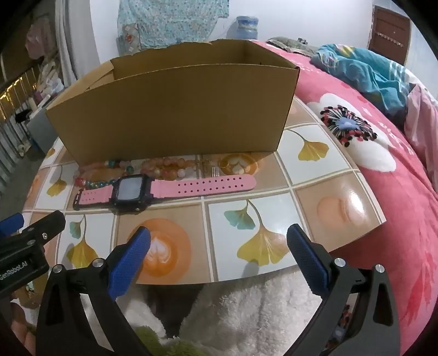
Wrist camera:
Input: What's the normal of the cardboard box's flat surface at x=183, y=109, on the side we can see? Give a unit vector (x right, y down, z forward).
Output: [0.07, 0.81, -0.58]
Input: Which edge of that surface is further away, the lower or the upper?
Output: the lower edge
